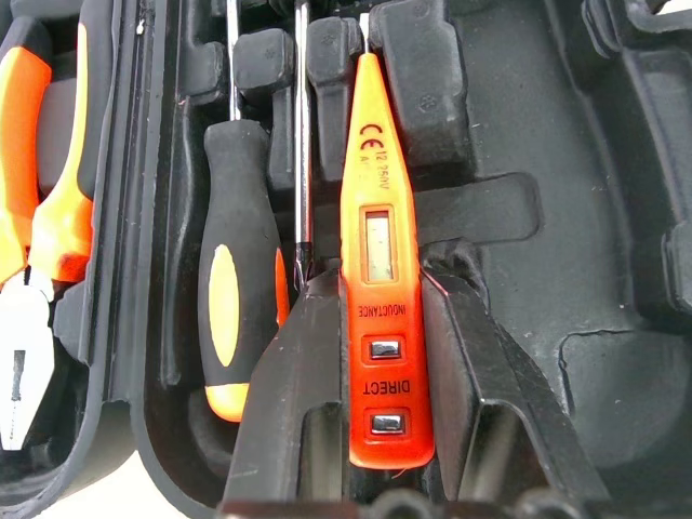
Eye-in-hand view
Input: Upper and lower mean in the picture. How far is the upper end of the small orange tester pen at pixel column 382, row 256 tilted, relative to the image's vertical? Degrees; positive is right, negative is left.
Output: -4
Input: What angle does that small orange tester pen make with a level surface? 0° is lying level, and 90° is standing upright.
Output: 4°
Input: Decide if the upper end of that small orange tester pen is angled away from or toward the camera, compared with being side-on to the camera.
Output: away
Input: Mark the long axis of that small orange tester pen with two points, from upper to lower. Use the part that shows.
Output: column 367, row 43 and column 396, row 468
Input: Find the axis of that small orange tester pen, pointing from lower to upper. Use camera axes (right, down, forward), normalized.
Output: x=-0.04, y=-0.94, z=0.35
